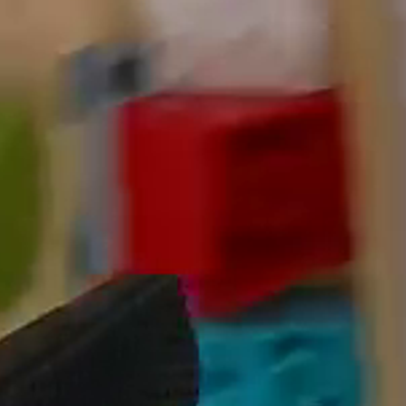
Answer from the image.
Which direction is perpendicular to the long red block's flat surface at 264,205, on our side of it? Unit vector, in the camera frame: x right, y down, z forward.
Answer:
x=0.39, y=0.20, z=-0.90
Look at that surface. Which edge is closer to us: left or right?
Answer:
left
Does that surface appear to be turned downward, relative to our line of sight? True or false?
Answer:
true
